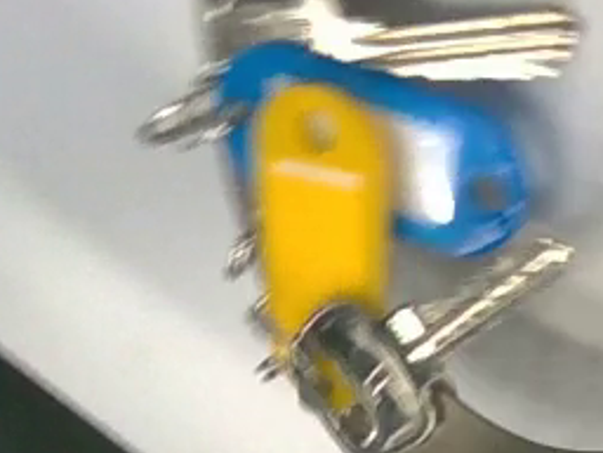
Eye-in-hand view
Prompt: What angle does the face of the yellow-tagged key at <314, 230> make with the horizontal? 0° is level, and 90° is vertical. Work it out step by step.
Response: Normal (right, down, forward): [-0.55, 0.27, -0.79]
Up: [-0.74, 0.36, -0.57]
Result: 17°

